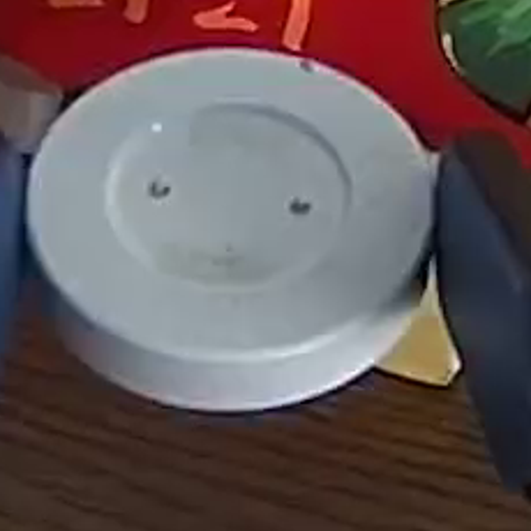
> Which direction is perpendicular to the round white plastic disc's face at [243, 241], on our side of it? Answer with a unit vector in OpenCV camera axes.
x=-0.01, y=-0.59, z=-0.81
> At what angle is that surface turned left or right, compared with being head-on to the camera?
1° left
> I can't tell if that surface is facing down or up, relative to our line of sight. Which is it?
up
